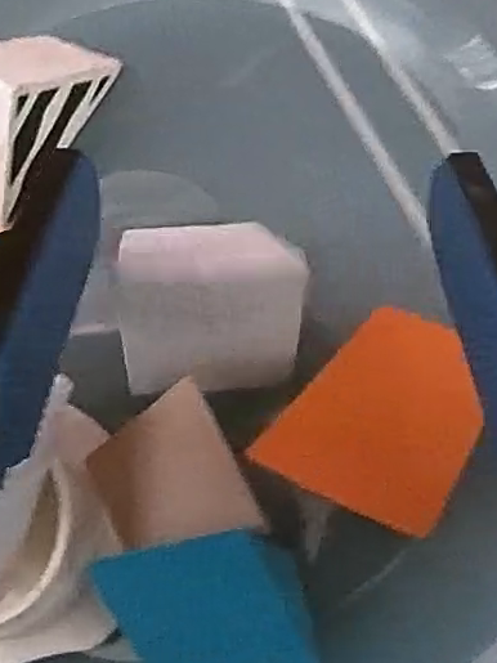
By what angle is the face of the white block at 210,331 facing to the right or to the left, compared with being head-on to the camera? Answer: 5° right.
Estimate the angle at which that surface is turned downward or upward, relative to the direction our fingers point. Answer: 3° down.
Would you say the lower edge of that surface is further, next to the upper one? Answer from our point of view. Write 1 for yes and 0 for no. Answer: 1
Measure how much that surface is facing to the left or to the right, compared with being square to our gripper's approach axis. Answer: 6° right.
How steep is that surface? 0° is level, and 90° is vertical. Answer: 64°.
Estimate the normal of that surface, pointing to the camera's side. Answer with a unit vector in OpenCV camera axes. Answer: [0.10, 0.70, -0.71]
